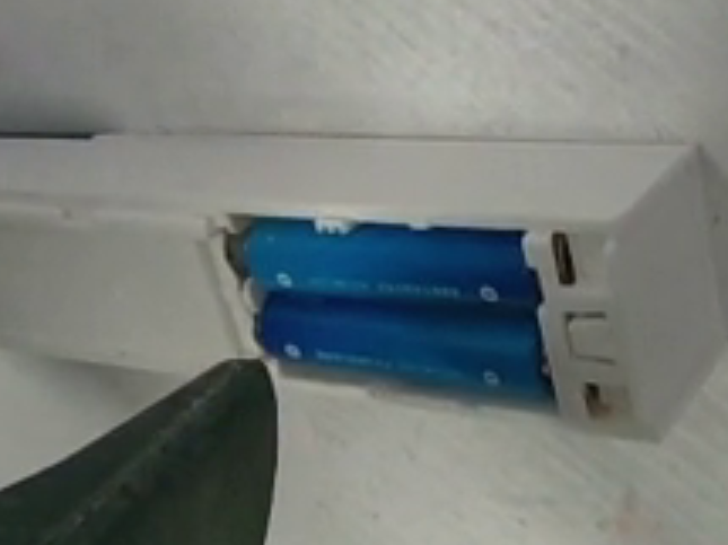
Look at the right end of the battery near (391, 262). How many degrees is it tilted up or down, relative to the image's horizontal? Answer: 3 degrees down
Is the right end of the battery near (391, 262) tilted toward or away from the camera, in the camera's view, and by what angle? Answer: 37 degrees toward
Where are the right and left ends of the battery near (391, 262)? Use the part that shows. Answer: (542, 270) and (236, 255)
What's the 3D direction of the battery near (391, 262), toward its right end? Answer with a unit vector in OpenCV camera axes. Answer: x=0.79, y=0.05, z=-0.61
